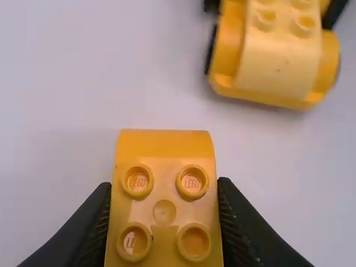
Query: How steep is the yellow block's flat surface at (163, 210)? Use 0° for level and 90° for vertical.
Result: 0 degrees
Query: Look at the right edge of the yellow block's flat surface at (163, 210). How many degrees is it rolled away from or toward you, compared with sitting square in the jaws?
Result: Away from me by 1 degree
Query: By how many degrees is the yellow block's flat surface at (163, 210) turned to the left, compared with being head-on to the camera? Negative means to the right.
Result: -1
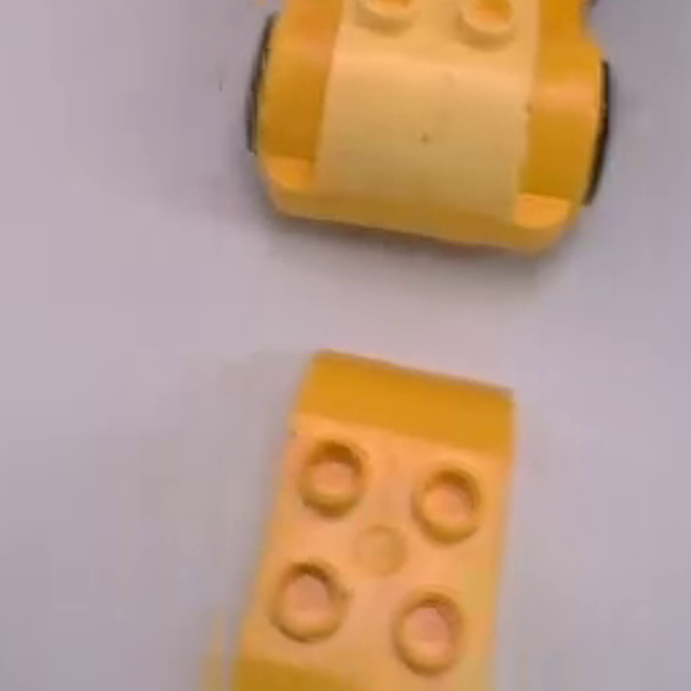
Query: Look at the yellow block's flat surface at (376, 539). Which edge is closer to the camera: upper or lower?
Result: The lower edge
